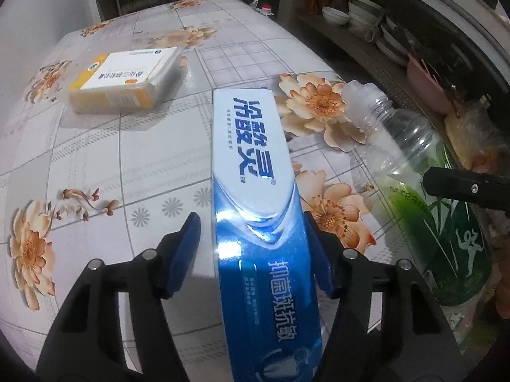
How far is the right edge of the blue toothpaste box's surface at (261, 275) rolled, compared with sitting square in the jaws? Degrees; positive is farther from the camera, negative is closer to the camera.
3

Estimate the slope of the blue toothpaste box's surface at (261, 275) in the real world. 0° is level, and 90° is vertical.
5 degrees

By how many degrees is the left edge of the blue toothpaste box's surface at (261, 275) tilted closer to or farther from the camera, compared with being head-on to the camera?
closer by 6 degrees

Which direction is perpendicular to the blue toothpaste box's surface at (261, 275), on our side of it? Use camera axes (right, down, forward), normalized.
x=0.08, y=-0.46, z=-0.88

